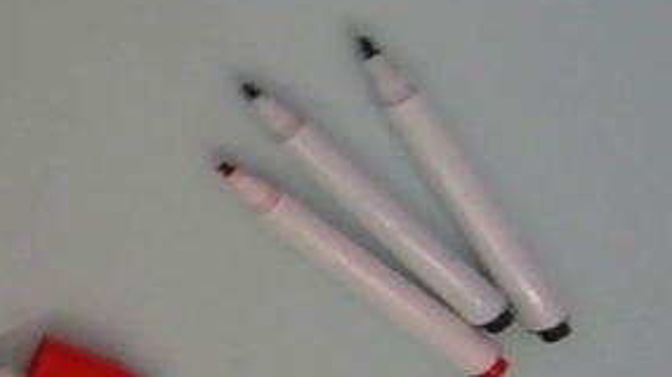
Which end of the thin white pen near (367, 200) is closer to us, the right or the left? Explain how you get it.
Ends: left (242, 82); right (501, 328)
Axis, right to left (right, down, forward): x=-0.66, y=-0.68, z=-0.32
Result: left
